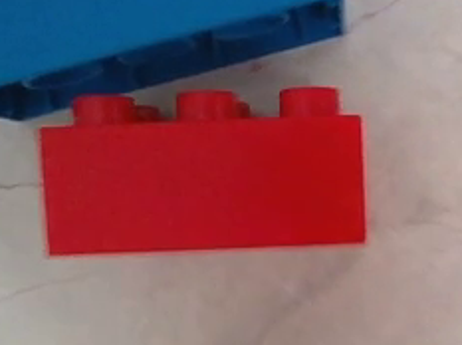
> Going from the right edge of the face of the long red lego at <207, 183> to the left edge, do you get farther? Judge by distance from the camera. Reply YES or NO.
YES
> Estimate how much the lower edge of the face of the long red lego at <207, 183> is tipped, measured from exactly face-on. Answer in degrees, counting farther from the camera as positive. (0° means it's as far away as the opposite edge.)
2
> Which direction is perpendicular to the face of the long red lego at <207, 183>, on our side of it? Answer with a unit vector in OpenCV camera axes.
x=-0.16, y=0.03, z=-0.99
